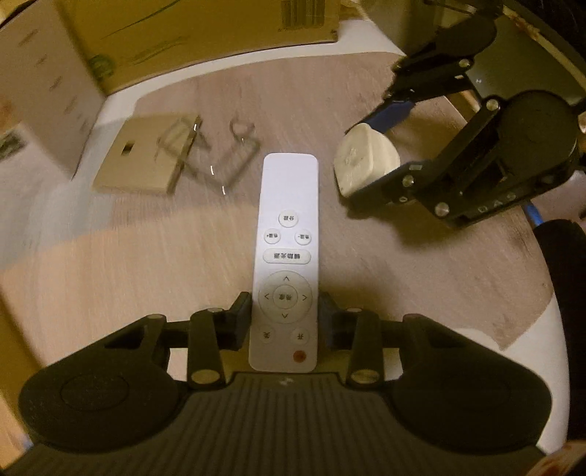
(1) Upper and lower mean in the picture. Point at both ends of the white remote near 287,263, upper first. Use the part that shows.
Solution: 292,153 and 281,372
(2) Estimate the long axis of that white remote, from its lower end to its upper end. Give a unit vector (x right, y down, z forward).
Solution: x=0.04, y=-0.91, z=0.42
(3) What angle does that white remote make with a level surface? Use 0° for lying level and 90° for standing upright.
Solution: 3 degrees.
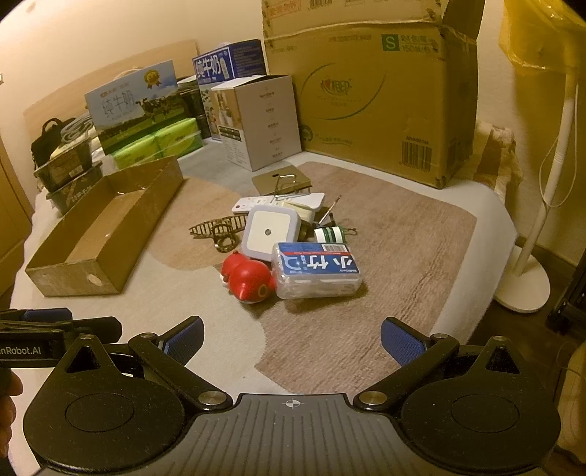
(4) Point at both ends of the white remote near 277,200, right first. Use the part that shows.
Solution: 324,198 and 231,204
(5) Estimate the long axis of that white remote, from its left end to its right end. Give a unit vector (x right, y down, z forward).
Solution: x=0.92, y=0.00, z=-0.39
